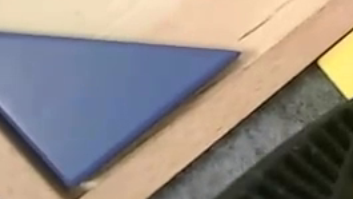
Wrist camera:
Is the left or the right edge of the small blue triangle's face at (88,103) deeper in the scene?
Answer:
left
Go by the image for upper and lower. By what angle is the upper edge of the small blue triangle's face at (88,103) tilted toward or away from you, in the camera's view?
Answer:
0 deg
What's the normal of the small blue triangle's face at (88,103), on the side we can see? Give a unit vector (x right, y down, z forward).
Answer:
(-0.10, 0.00, -1.00)
